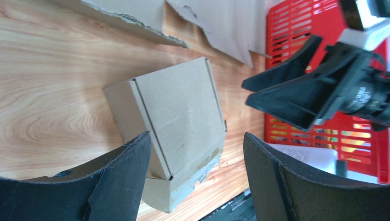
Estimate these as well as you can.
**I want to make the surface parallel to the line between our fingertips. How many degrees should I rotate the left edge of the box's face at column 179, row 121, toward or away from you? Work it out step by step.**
Normal (right, down, forward): x=0.72, y=-0.04, z=-0.69
Line between the fingertips: x=1.00, y=0.01, z=-0.01
Result: Turn it away from me by 47 degrees.

